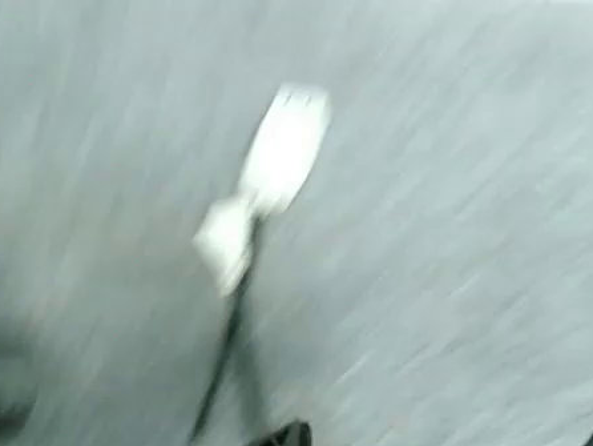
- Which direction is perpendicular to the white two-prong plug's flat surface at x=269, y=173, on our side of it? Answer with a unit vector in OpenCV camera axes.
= (-0.17, -0.48, -0.86)
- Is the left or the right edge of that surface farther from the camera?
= Left.
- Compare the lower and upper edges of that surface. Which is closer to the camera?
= Lower.
